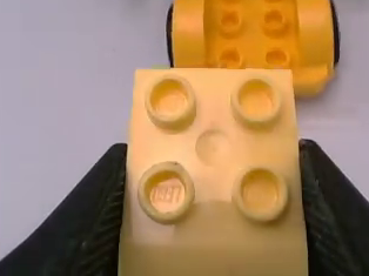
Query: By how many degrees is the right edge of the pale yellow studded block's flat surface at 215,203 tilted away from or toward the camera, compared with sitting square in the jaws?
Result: 0°.
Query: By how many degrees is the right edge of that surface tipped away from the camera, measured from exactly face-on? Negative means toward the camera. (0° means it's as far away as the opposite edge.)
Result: 0
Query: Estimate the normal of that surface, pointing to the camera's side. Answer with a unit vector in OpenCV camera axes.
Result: [-0.06, -0.16, -0.99]
